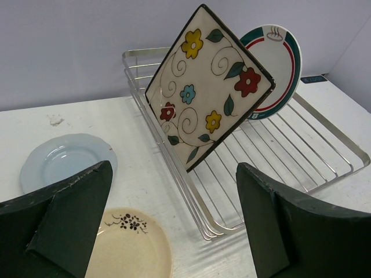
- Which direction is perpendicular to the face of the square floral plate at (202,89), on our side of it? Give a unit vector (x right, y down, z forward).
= (-0.71, -0.03, -0.70)
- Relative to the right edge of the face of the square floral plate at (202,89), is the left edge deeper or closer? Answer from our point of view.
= deeper
